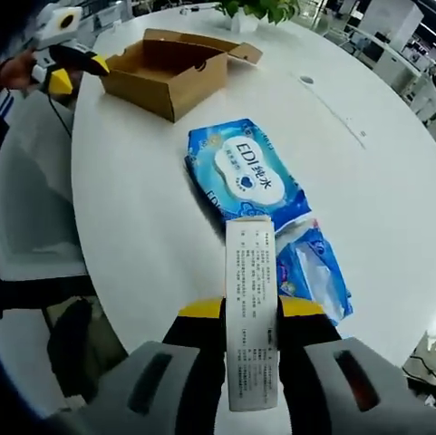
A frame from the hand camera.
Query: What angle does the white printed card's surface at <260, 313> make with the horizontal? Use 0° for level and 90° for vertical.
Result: 6°
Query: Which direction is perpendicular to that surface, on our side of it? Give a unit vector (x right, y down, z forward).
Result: (-0.11, -0.33, -0.94)
